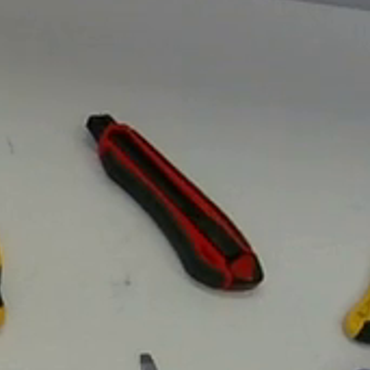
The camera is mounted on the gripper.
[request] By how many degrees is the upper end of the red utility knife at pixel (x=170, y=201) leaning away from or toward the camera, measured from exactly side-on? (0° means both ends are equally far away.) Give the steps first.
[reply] Ends: upper (x=91, y=115); lower (x=249, y=289)
Axis, lower to upper (right, down, forward): x=-0.62, y=-0.68, z=0.40
Result: away by 24°
